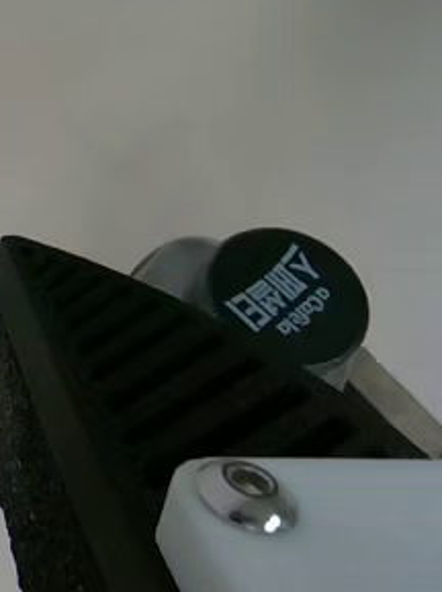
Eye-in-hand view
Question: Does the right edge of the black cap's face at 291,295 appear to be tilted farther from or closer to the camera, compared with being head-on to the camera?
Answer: farther from the camera

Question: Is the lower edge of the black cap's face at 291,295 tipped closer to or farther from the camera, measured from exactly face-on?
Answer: closer to the camera

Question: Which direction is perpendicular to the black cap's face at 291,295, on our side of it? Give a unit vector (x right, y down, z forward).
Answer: x=0.33, y=-0.35, z=-0.88

